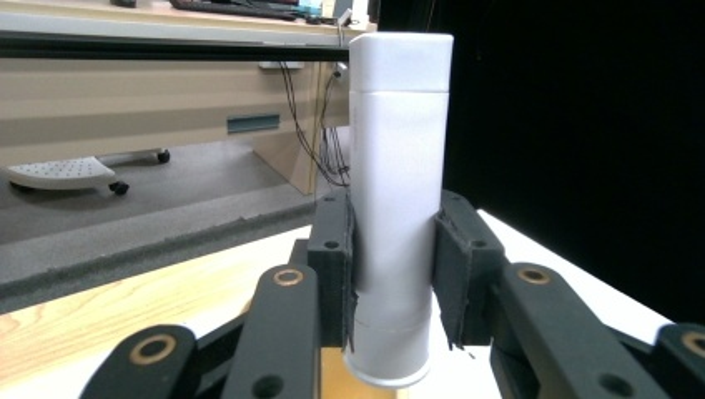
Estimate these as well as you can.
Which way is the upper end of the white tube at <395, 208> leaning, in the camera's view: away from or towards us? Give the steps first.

Ends: upper <399, 33>; lower <391, 387>
Axis, lower to upper (right, down, forward): [-0.01, -0.97, -0.25]
Result: Towards us

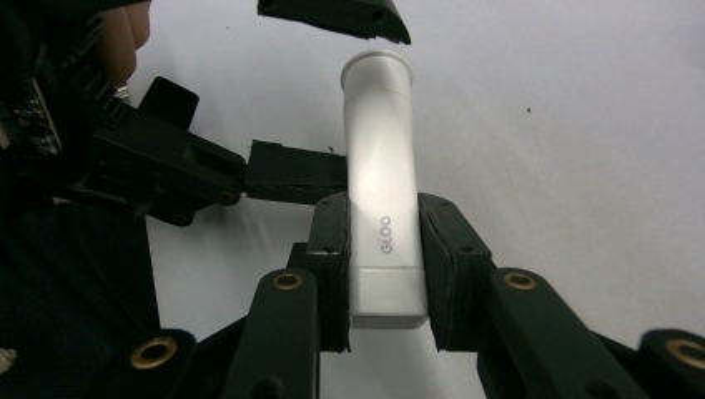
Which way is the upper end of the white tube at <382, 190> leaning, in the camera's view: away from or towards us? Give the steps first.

Ends: upper <374, 50>; lower <390, 329>
Axis, lower to upper (right, down, forward): [-0.02, -0.91, 0.42]
Result: Away from us

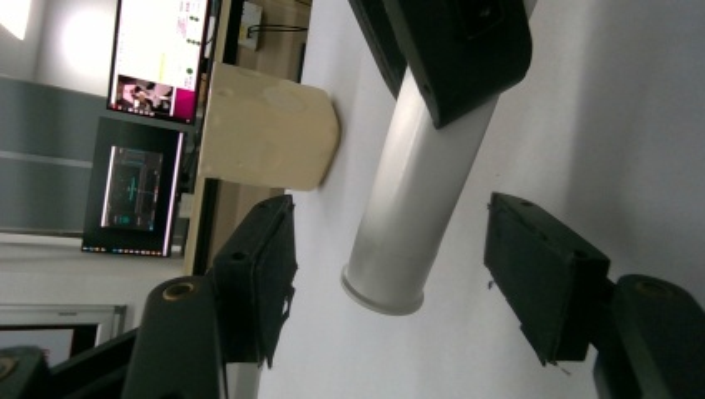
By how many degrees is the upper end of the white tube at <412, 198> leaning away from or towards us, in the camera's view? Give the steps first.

Ends: upper <455, 84>; lower <370, 308>
Axis, lower to upper (right, down, forward): [0.30, -0.91, -0.30]
Result: 16° towards us

